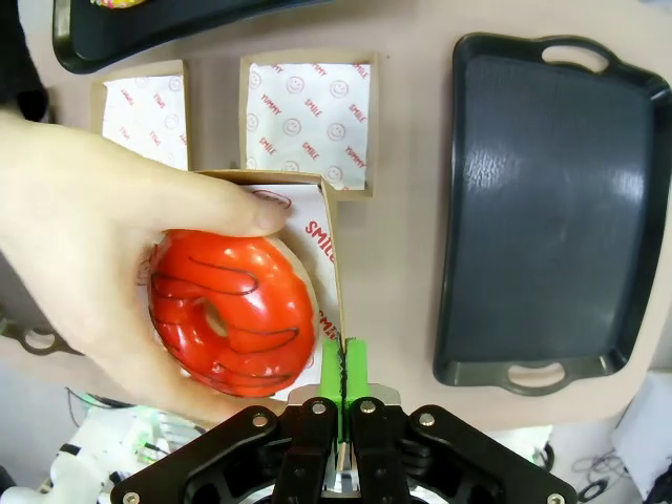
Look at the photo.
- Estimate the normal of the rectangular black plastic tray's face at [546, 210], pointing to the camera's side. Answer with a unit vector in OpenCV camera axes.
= [-0.08, 0.30, -0.95]
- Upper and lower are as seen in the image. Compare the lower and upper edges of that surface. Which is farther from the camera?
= lower
